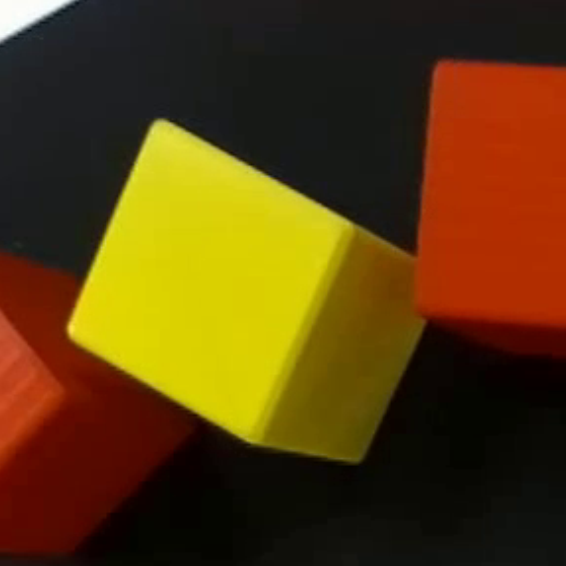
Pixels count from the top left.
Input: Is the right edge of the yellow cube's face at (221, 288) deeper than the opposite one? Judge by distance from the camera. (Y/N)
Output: N
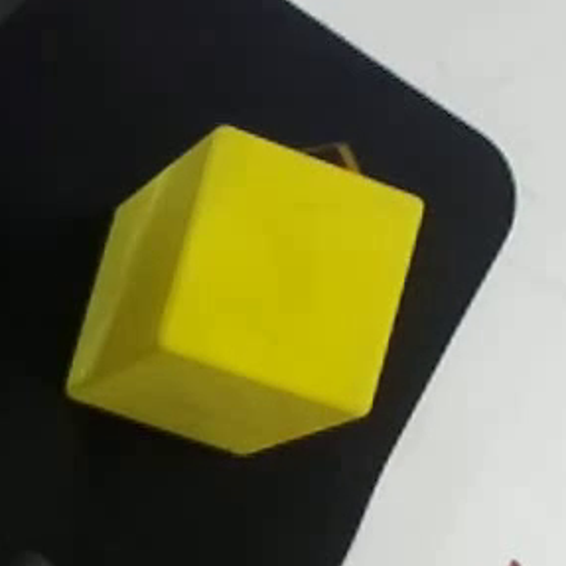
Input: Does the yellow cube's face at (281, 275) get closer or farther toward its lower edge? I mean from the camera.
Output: closer
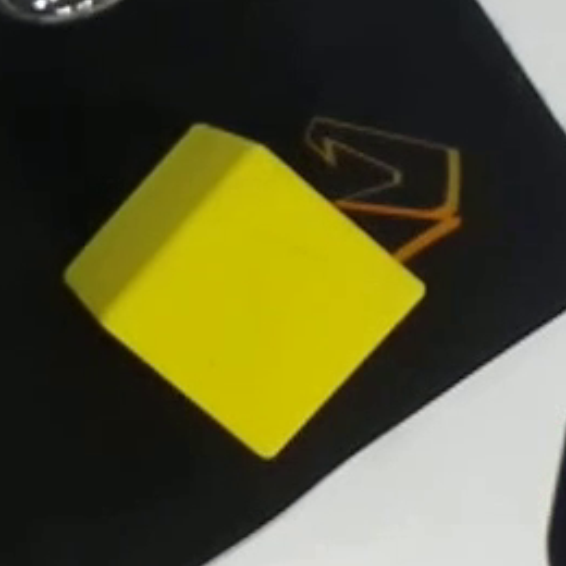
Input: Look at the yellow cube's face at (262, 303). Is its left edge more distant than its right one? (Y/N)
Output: N
